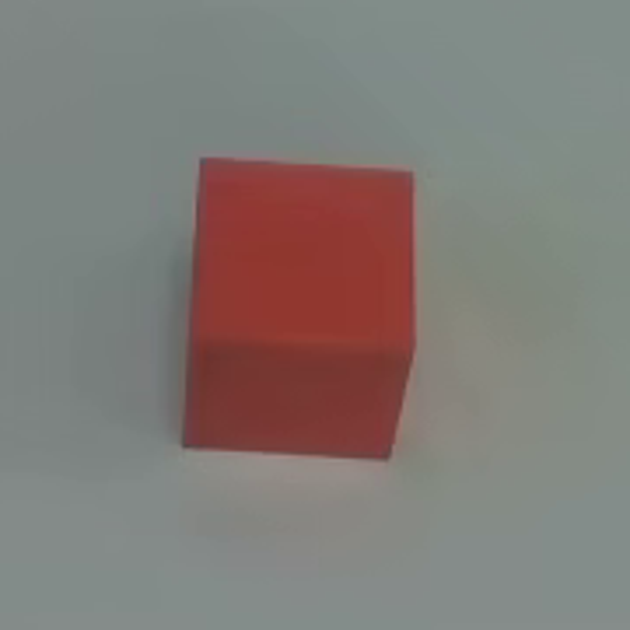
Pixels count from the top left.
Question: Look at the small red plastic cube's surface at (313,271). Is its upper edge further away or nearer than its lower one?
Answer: Further away

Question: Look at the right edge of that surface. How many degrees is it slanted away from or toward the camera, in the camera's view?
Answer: Away by 5 degrees

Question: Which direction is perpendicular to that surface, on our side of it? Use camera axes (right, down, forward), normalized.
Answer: [0.07, -0.57, -0.82]

